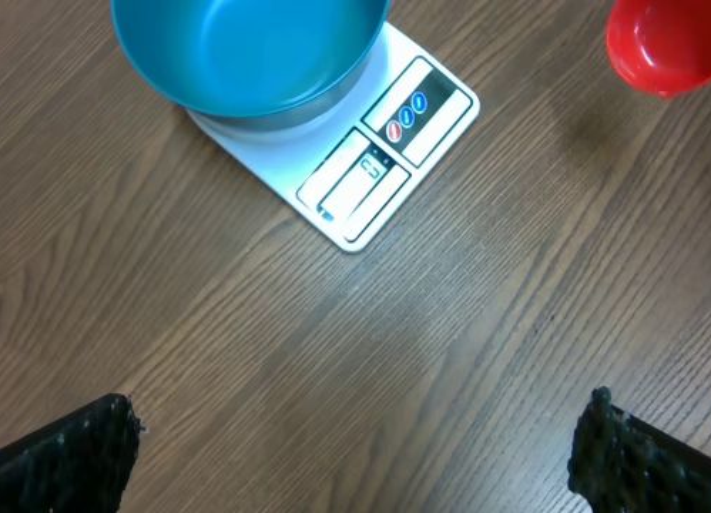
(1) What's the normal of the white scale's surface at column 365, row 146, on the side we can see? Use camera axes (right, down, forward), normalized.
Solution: (0.03, -0.06, -1.00)
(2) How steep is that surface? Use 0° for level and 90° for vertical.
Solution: 7°
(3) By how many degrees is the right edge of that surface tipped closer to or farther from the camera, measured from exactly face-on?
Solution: farther from the camera by 3°
